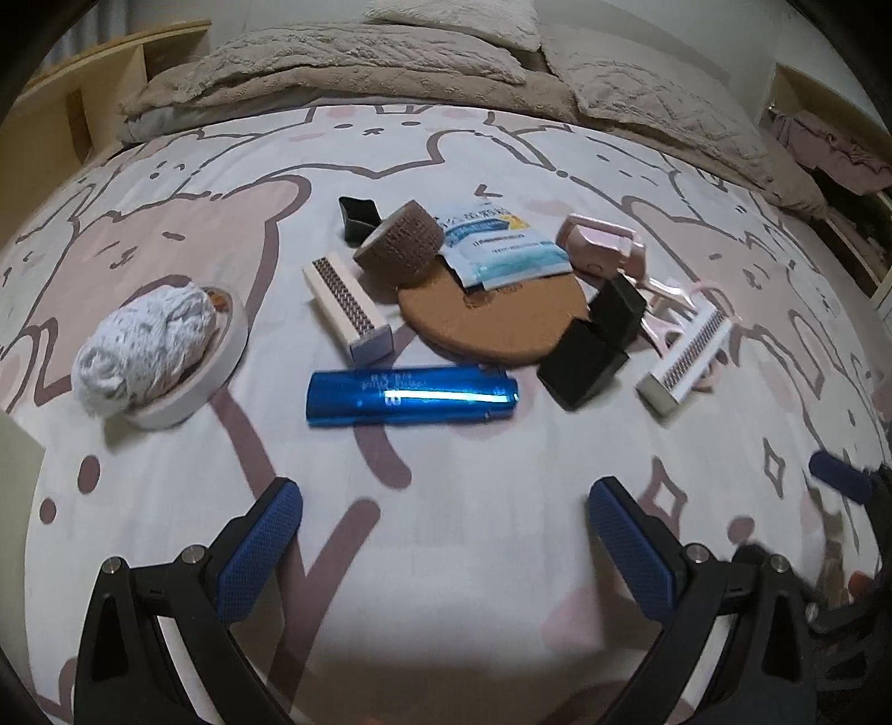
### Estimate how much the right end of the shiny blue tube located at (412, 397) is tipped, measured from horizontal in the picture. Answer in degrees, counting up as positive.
2

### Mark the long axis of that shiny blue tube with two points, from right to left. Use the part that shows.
(518, 393) and (305, 399)

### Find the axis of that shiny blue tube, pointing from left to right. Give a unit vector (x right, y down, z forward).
(1.00, -0.02, 0.08)

